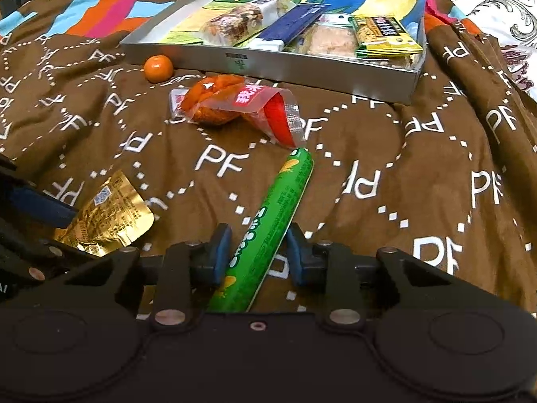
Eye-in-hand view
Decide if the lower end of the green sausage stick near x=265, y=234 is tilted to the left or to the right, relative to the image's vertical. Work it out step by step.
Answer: Ends: lower x=224, y=318; upper x=304, y=148
Result: Left.
